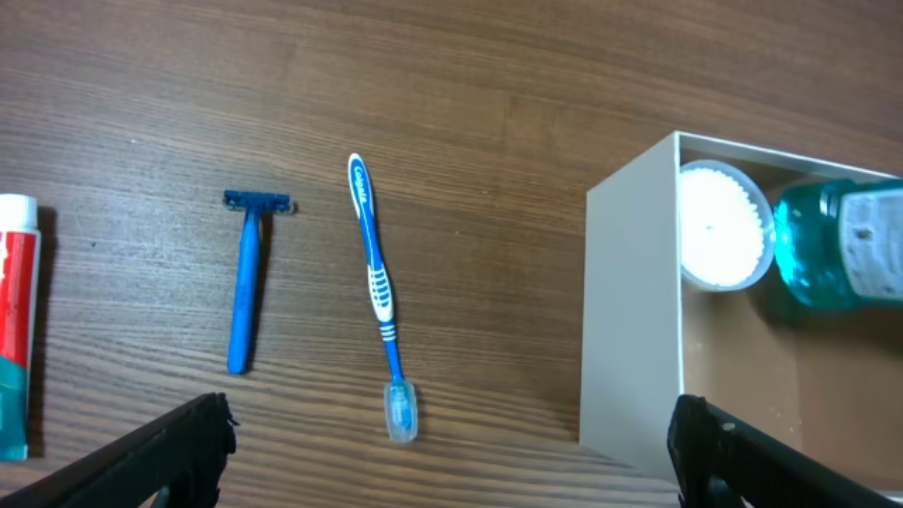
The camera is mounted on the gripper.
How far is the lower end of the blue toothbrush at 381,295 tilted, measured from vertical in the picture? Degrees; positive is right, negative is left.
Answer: 11
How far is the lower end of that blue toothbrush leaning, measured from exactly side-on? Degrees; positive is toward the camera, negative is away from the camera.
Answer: 7
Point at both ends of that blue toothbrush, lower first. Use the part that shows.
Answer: 409,441 and 354,154
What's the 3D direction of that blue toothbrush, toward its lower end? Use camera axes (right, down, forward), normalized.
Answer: [0.21, 0.96, -0.17]
